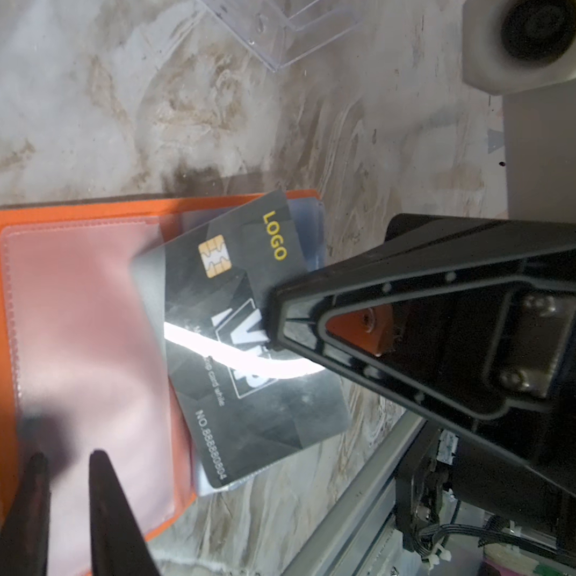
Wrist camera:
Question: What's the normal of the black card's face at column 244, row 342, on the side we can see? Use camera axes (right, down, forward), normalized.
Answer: [0.60, 0.17, -0.78]

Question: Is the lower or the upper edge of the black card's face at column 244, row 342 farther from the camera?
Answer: Lower

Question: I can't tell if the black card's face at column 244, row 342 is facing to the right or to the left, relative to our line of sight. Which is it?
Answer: Right

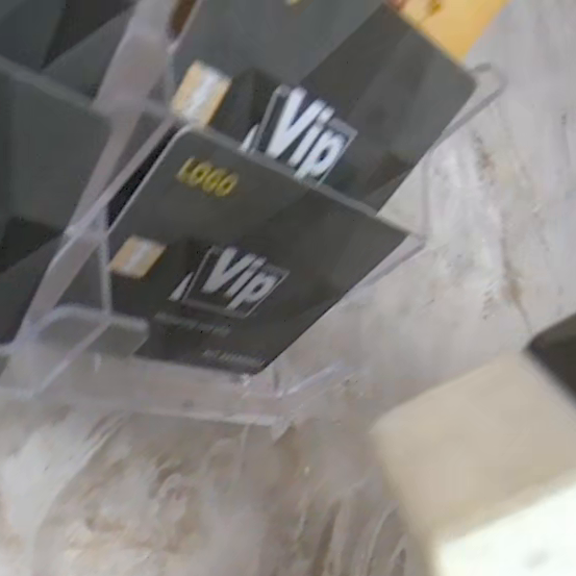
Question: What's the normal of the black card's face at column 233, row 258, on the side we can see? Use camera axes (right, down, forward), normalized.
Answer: [0.42, 0.76, -0.49]

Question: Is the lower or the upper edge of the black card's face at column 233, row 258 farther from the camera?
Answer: Lower

